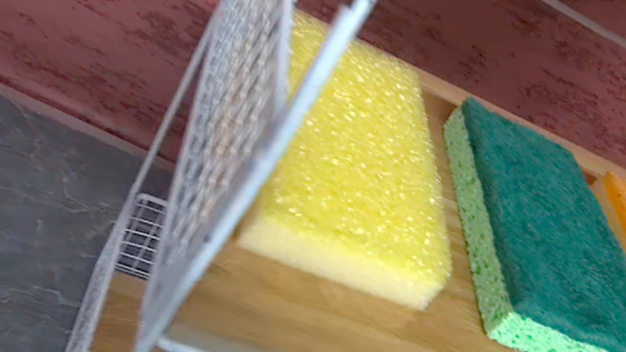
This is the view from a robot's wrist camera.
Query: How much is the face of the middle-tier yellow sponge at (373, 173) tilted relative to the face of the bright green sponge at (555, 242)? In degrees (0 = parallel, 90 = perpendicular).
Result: 2 deg
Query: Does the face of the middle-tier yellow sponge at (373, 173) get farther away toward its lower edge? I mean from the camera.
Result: no
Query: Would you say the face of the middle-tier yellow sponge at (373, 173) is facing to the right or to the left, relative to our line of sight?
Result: to the right
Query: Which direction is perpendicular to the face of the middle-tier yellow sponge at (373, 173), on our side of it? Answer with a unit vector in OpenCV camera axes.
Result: x=0.44, y=-0.64, z=-0.63
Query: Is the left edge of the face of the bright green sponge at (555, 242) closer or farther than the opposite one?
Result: closer
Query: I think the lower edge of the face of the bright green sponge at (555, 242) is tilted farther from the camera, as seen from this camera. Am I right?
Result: no
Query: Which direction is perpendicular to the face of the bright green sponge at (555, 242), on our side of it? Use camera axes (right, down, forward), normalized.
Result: x=0.47, y=-0.64, z=-0.61
